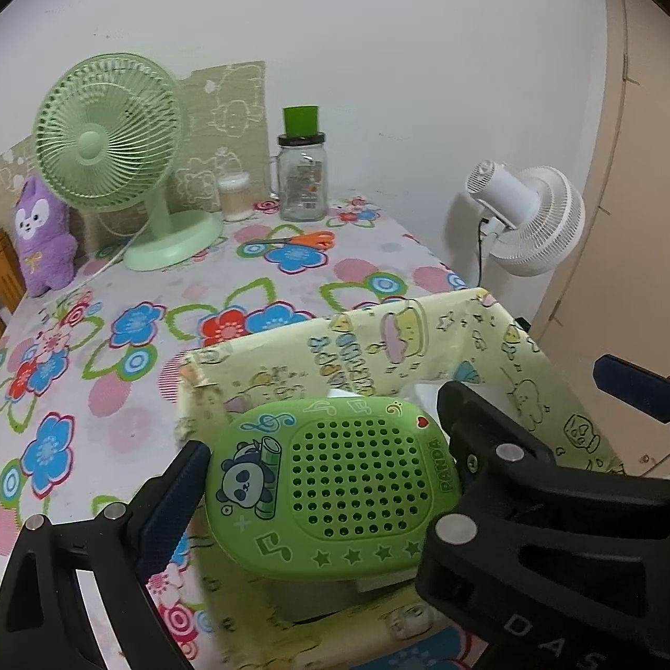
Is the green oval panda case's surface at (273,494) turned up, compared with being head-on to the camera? Yes.
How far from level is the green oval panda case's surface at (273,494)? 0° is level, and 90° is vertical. 6 deg.
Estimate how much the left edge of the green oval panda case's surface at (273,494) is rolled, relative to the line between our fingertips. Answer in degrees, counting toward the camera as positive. 1
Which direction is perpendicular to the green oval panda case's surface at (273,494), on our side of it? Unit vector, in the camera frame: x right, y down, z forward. (0.03, -0.64, -0.77)
